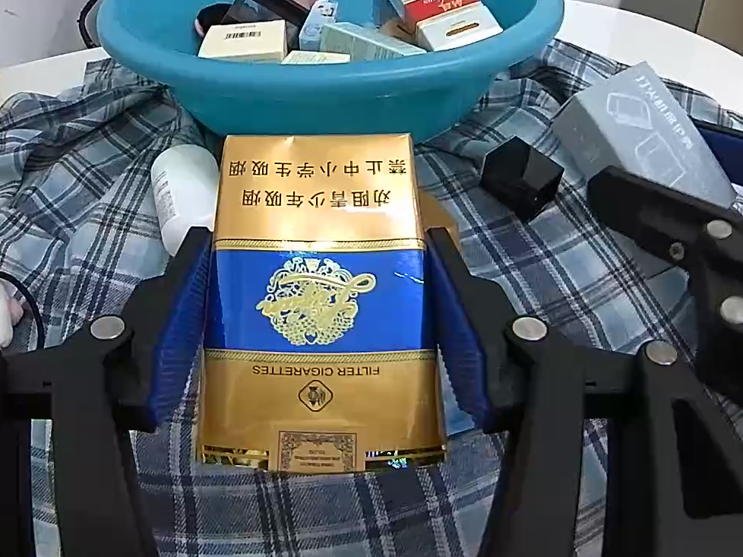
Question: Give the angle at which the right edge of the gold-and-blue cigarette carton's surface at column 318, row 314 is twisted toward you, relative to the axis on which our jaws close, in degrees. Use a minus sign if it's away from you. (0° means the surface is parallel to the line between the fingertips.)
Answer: 1

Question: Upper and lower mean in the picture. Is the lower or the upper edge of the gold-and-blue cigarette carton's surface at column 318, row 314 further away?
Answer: upper

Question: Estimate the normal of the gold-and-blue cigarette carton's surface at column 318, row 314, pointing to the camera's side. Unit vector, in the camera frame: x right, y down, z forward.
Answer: x=0.09, y=-0.27, z=-0.96

